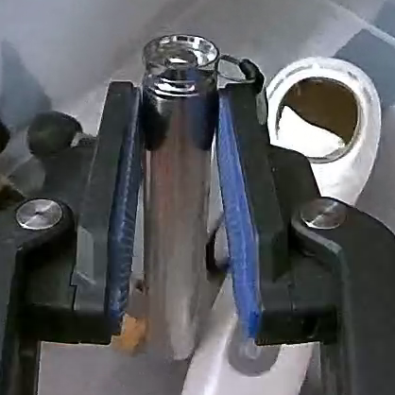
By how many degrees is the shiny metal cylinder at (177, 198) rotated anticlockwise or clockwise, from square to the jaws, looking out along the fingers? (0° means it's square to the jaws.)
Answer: 0°
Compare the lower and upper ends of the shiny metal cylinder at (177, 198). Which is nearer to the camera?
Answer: upper
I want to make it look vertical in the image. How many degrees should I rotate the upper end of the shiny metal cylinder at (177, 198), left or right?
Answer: turn it 1° left
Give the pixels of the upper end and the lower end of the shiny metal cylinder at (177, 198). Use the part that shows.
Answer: (180, 35) and (173, 358)
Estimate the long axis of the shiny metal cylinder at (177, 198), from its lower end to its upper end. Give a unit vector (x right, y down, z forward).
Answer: (0.03, -0.77, -0.64)
